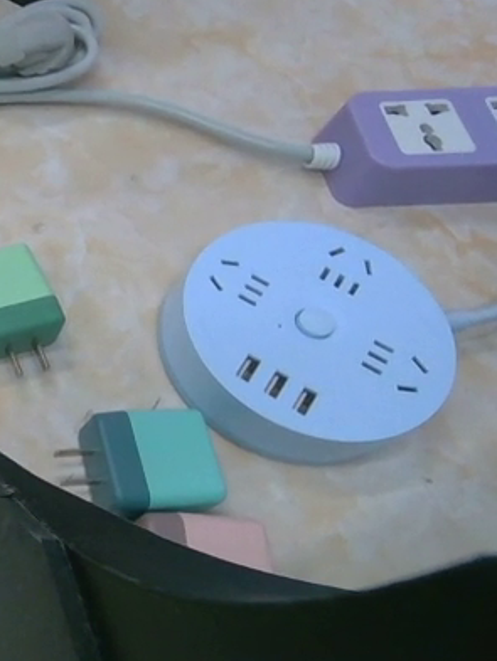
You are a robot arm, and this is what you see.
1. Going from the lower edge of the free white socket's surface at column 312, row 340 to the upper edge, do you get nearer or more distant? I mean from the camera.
more distant
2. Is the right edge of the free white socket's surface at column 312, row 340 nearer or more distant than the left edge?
more distant
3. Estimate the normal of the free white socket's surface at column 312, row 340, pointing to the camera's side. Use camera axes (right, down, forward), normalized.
x=0.41, y=-0.45, z=-0.79
